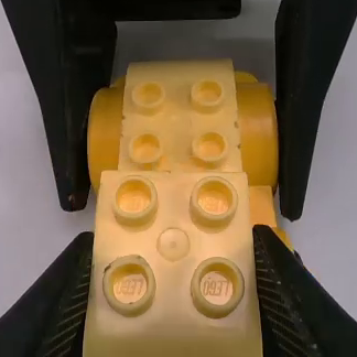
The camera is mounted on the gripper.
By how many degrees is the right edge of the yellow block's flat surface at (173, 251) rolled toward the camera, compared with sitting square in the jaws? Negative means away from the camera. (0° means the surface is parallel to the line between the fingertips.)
2
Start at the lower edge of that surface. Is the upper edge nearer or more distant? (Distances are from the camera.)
More distant
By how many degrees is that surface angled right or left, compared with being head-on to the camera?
Left by 2°
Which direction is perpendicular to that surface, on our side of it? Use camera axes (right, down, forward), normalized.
(-0.02, -0.47, -0.88)
